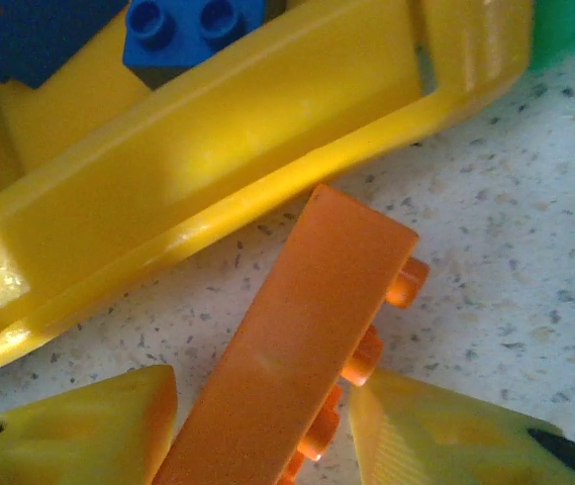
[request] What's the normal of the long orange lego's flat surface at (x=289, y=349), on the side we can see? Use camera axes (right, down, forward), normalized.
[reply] x=-0.08, y=-0.06, z=-1.00
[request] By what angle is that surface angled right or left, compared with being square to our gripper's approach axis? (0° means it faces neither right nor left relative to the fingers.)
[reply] left by 9°
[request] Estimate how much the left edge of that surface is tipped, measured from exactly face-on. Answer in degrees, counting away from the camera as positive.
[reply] 4
